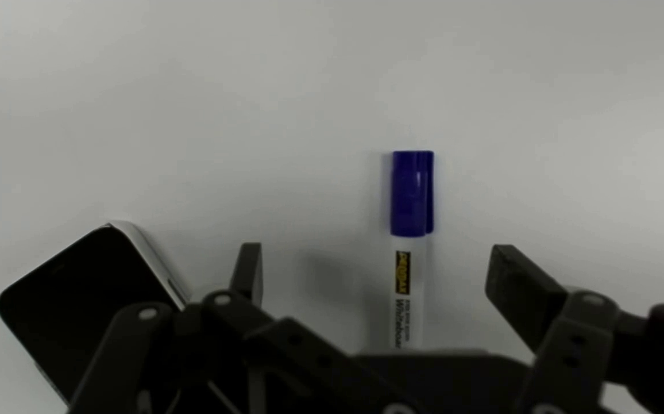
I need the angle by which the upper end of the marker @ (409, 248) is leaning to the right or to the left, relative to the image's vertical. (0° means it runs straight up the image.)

3° right

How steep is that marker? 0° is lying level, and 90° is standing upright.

3°

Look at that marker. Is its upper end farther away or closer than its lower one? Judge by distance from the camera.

closer

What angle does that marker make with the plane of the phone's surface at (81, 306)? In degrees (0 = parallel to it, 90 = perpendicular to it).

2°

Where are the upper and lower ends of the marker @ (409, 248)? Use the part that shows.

(415, 150) and (403, 349)

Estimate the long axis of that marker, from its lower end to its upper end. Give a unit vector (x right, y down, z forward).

[0.04, -1.00, -0.08]

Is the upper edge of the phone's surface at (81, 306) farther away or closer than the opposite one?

closer

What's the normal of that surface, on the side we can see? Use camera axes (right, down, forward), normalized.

[0.09, 0.13, -0.99]

